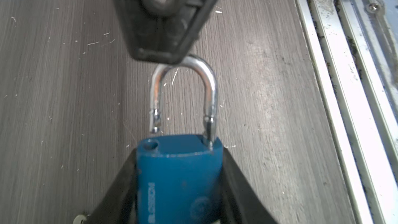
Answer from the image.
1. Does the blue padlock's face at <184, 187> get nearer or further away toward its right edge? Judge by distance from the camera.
Further away
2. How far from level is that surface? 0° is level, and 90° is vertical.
26°
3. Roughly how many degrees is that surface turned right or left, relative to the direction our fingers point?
Right by 7°
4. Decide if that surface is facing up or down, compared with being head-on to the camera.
Down
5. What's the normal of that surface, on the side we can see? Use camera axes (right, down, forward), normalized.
x=0.23, y=0.36, z=-0.91
